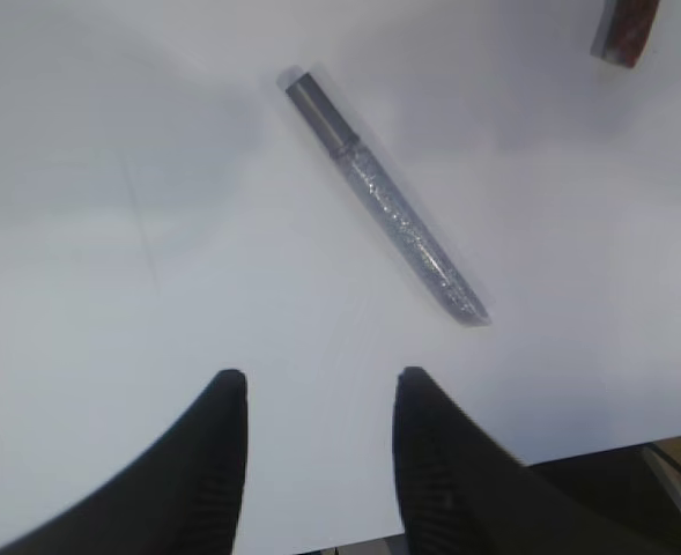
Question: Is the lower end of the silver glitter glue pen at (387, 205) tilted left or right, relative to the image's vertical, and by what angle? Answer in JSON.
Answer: {"direction": "right", "degrees": 37}

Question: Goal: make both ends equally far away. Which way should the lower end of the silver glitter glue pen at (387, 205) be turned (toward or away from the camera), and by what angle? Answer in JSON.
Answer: {"turn": "toward", "degrees": 16}

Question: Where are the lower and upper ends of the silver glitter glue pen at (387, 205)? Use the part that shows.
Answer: (481, 328) and (294, 81)

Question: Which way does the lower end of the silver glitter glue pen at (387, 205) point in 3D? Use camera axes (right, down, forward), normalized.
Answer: x=0.60, y=0.74, z=0.31

